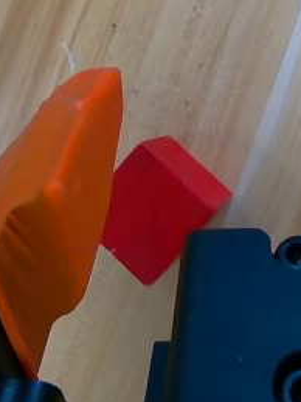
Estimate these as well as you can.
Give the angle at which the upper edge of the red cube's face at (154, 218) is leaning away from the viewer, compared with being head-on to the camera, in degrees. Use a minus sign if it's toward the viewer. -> -11
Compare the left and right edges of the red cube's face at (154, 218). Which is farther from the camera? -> Left
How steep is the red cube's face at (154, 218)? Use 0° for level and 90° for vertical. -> 1 degree
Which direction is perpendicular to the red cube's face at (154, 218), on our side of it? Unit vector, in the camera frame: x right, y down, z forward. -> [-0.31, 0.16, -0.94]
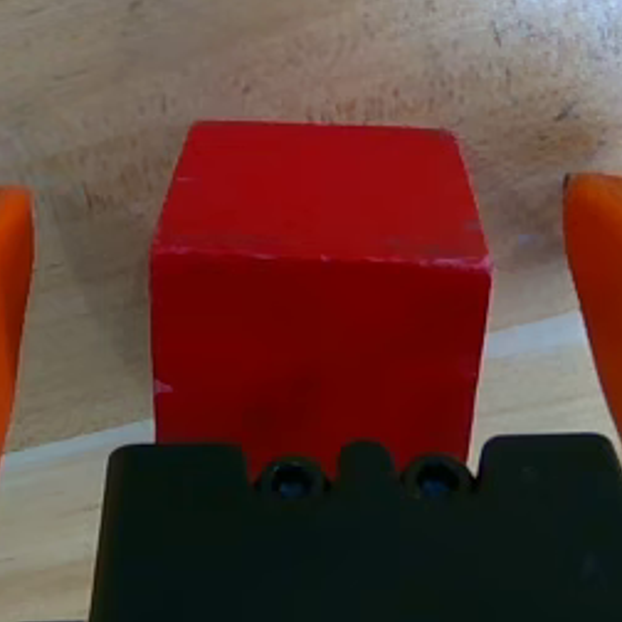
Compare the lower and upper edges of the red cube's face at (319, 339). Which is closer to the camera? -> Upper
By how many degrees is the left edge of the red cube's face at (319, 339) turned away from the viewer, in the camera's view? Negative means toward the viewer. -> 0
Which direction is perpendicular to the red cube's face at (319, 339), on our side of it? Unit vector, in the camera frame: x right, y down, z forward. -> [0.00, 0.53, -0.85]
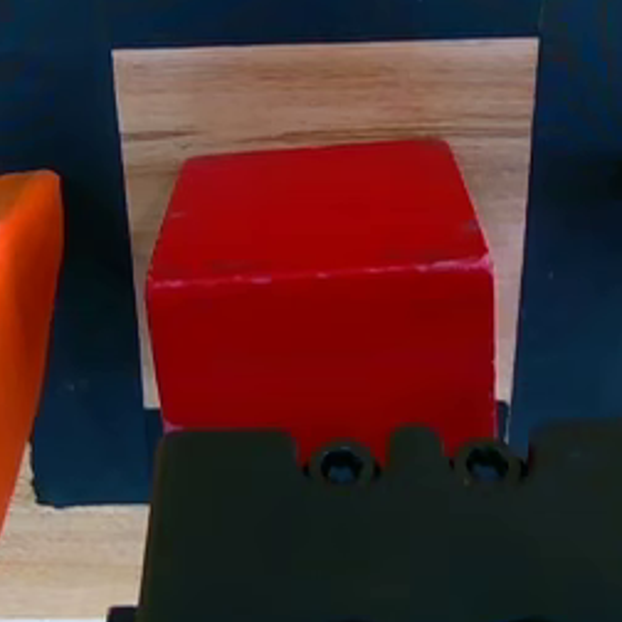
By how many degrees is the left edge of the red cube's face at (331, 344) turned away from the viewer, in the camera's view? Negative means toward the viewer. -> -6
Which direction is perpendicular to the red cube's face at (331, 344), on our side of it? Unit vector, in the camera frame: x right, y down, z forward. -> [0.06, 0.56, -0.82]
